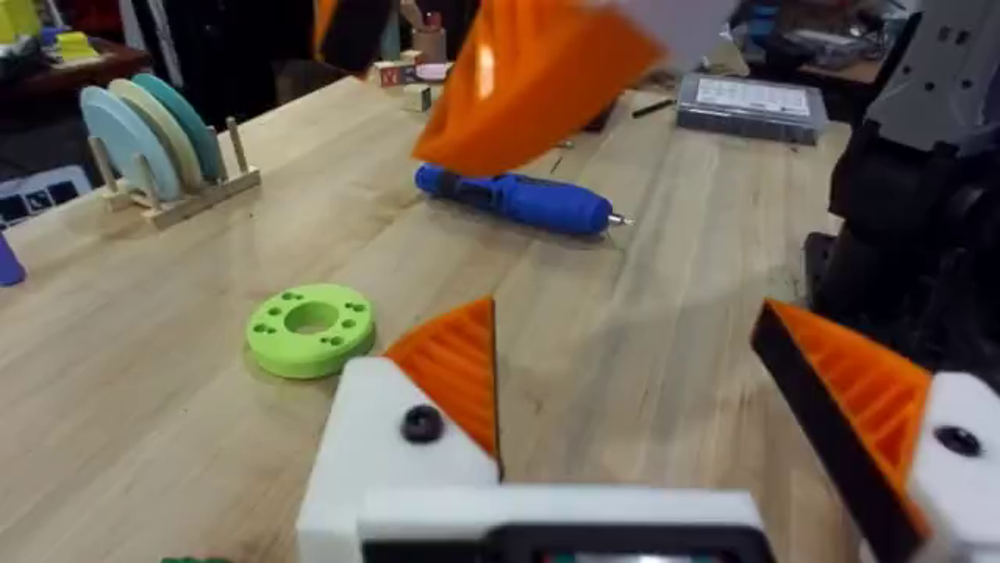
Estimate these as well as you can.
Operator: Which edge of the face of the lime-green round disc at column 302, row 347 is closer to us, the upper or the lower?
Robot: Lower
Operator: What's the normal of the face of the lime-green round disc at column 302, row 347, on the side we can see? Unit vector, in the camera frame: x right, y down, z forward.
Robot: x=0.03, y=-0.81, z=-0.58
